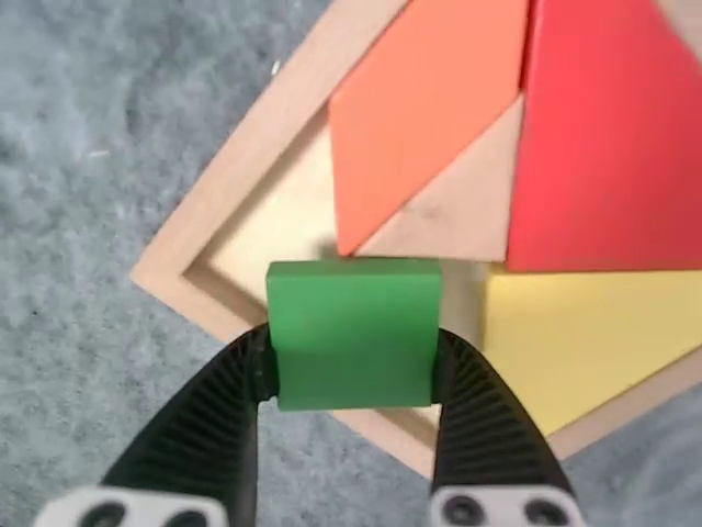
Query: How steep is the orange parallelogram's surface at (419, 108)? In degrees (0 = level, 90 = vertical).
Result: 1 deg
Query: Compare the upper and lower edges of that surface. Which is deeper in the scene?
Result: Lower
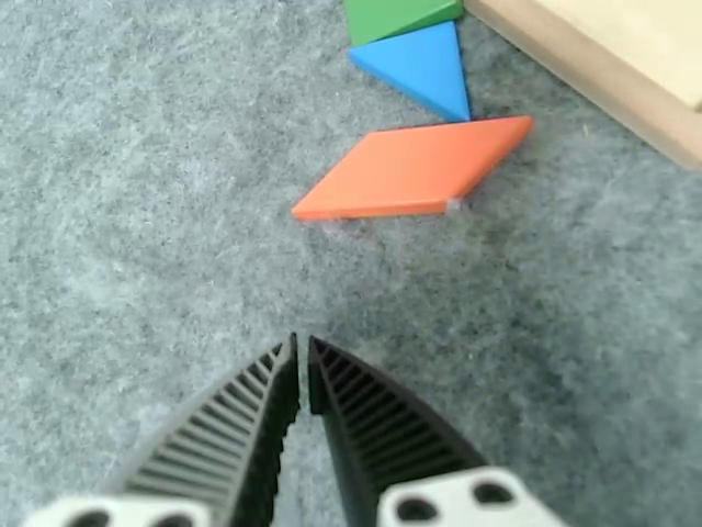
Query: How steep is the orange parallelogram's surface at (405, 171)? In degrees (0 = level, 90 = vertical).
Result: 15 deg
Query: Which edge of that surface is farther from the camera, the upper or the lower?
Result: Upper
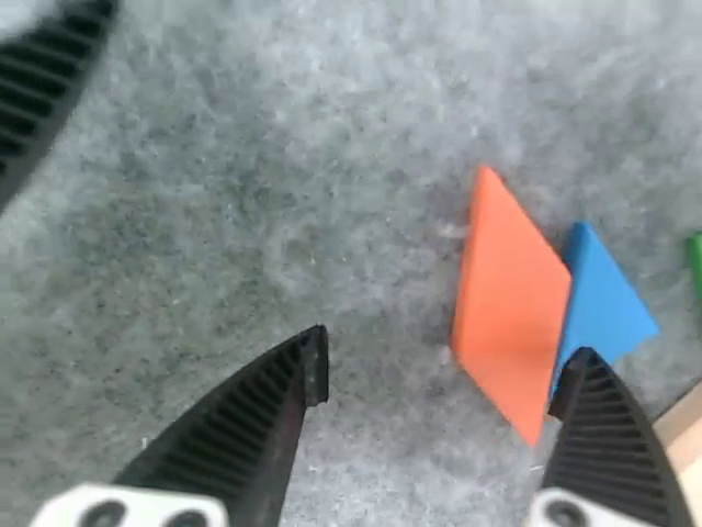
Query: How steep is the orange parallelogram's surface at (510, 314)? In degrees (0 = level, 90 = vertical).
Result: 2 deg
